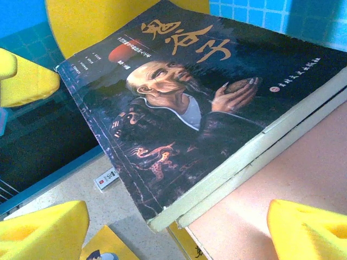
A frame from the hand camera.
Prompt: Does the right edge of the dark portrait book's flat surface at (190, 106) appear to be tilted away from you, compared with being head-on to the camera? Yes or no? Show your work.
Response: Normal (right, down, forward): [-0.24, -0.66, -0.71]
Result: No.

